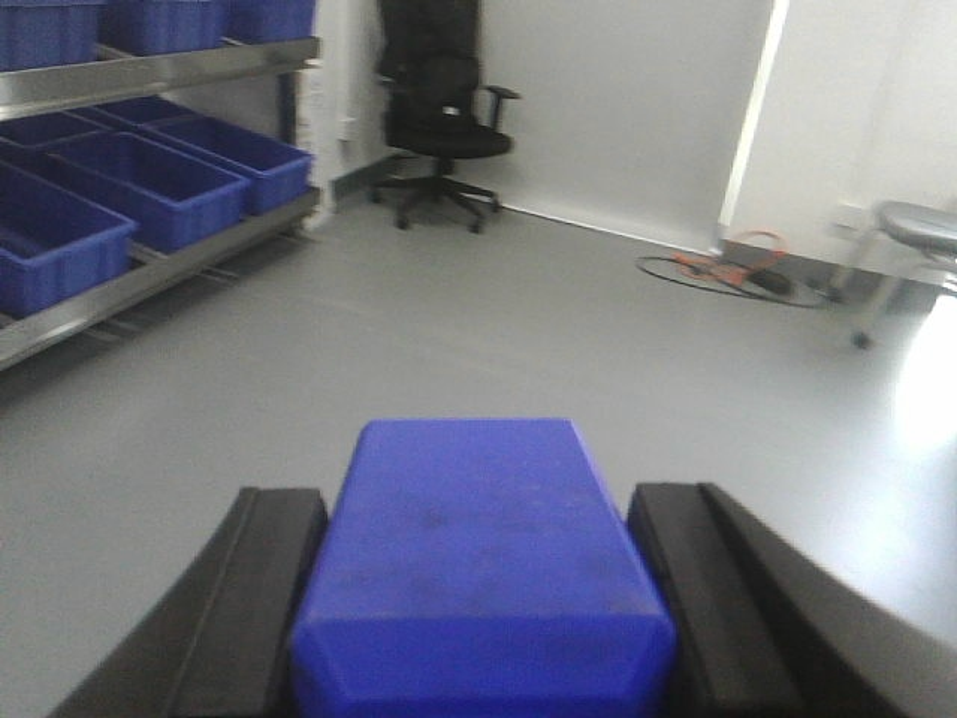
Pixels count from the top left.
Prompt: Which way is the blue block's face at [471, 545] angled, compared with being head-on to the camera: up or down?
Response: Up

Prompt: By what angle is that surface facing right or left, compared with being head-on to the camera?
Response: Right by 1°

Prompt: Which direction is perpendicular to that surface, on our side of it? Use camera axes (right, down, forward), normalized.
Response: x=0.02, y=-0.91, z=-0.41

